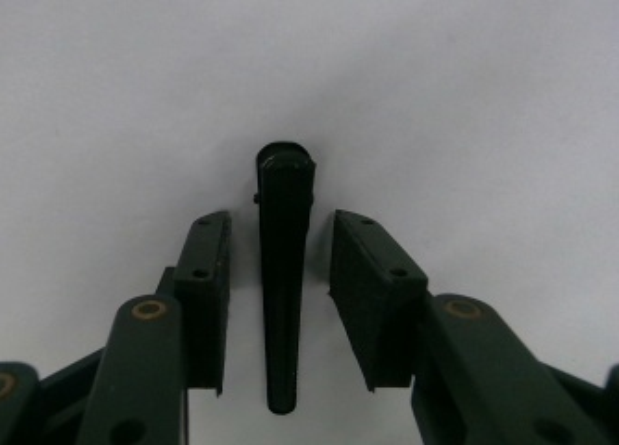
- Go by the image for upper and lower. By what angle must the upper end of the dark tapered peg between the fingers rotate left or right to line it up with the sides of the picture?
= 0°
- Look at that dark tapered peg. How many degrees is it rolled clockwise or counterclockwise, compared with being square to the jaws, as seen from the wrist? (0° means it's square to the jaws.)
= 2° counterclockwise
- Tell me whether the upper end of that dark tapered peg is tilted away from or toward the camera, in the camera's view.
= Toward the camera
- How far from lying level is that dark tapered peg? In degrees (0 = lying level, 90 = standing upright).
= 3°
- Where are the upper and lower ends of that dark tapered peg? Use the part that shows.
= (283, 141) and (282, 414)
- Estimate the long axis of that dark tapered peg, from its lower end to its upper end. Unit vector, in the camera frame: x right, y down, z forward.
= (0.02, -0.95, -0.31)
